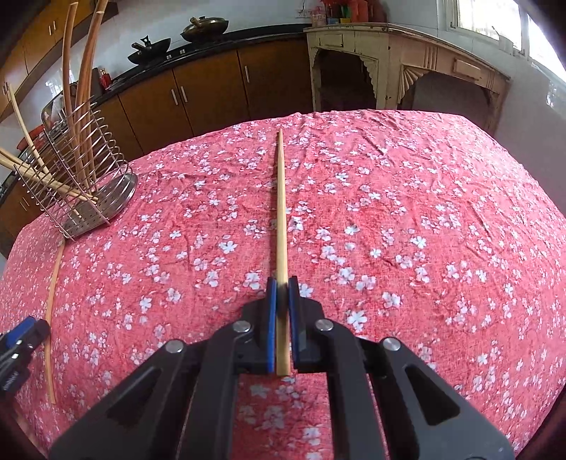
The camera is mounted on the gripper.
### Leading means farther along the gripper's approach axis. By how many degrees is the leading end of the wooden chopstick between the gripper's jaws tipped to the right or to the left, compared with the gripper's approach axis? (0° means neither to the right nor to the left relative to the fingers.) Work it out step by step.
Ends: upper (280, 129); lower (283, 375)
Axis, lower to upper (right, down, forward): x=-0.01, y=-0.78, z=0.63
Fingers: x=-0.01, y=-0.25, z=0.97
Result: Left by 1°

